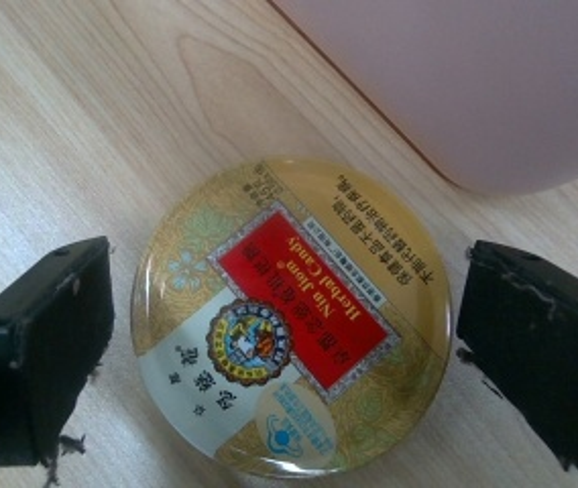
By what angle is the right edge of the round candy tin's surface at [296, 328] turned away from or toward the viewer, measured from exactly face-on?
away by 5°
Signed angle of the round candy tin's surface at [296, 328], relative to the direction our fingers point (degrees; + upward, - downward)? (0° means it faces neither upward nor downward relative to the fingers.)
29
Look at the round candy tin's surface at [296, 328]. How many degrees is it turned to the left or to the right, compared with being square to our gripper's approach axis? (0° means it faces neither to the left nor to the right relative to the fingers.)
left by 2°
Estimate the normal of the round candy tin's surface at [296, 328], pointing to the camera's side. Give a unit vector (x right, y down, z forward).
[0.08, -0.20, -0.98]
